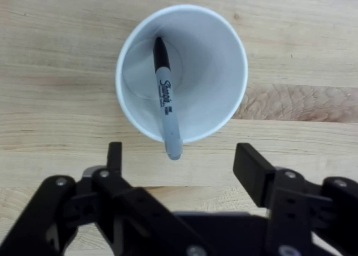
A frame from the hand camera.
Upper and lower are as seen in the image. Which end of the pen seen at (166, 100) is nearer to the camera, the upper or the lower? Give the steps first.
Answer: Ends: upper (158, 37); lower (175, 160)
Axis, lower to upper (right, down, forward): [-0.13, -0.78, 0.61]
Result: Lower
